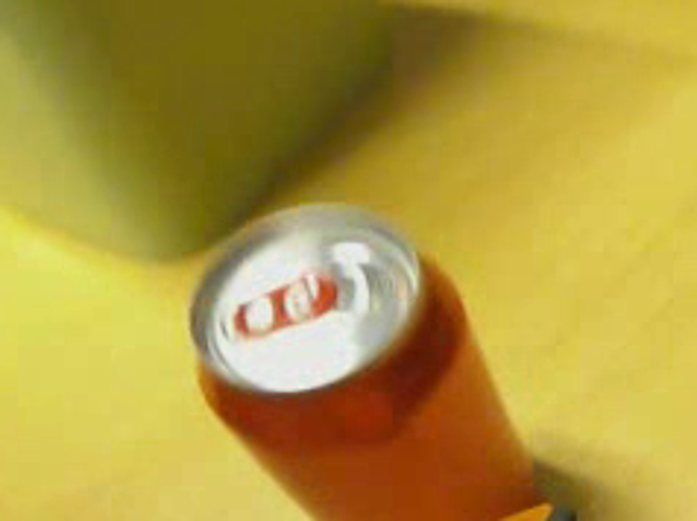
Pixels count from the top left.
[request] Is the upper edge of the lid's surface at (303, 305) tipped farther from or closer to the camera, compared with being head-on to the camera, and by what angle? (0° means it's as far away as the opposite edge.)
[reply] farther by 32°
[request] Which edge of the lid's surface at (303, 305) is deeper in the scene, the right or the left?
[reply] left
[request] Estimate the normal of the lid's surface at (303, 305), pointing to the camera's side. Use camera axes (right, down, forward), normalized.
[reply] x=-0.34, y=-0.53, z=-0.77
